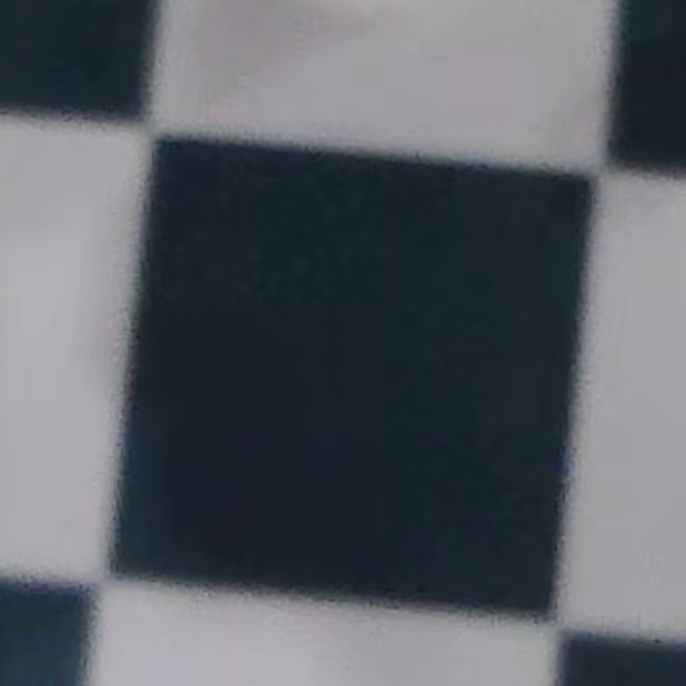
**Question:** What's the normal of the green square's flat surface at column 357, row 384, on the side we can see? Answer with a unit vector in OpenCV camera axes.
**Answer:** [-0.03, -0.11, -0.99]

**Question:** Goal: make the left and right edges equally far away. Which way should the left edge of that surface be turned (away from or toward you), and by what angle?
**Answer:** Turn it 2° toward me

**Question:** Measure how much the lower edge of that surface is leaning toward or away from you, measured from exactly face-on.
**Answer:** 5° toward me

